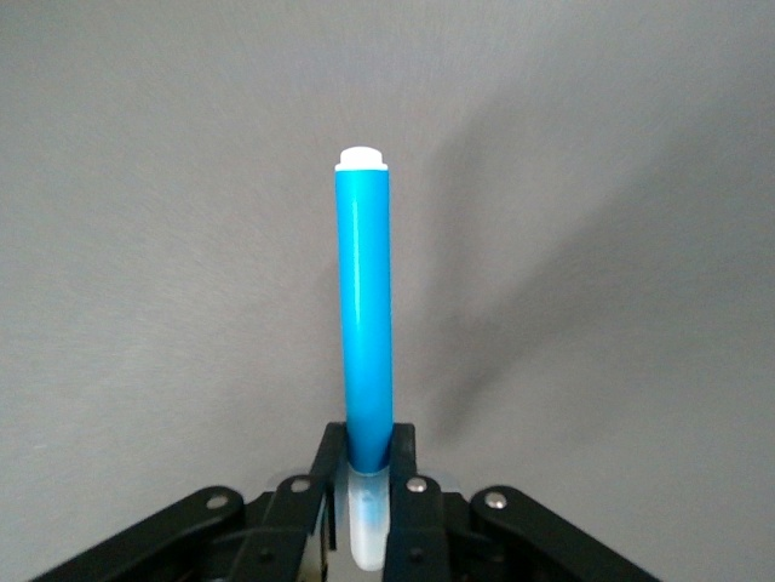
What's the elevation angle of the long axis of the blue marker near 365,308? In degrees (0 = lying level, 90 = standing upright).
3°
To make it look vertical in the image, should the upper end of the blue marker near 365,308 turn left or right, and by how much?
turn it 2° right
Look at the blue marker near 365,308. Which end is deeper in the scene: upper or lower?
the lower end
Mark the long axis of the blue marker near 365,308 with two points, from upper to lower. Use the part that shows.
360,147 and 371,473
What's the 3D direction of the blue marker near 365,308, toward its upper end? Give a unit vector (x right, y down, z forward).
x=-0.02, y=-0.97, z=-0.22
